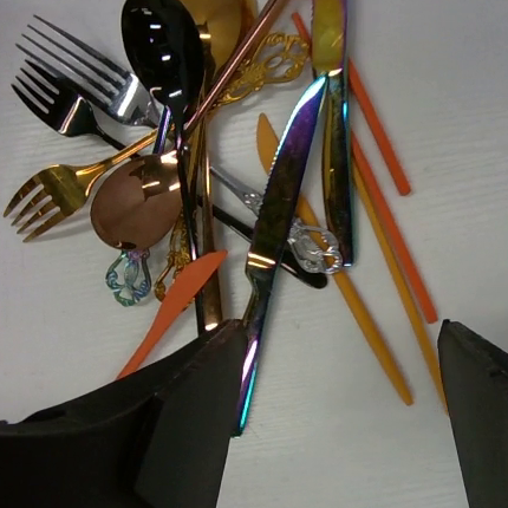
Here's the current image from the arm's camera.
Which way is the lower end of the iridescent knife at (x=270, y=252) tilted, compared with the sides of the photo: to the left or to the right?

to the left

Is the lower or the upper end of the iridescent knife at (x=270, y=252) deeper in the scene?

the lower end

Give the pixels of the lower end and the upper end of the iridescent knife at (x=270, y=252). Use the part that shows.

(x=234, y=435) and (x=307, y=69)

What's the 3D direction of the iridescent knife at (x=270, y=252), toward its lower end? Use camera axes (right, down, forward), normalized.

[-0.19, 0.96, 0.20]

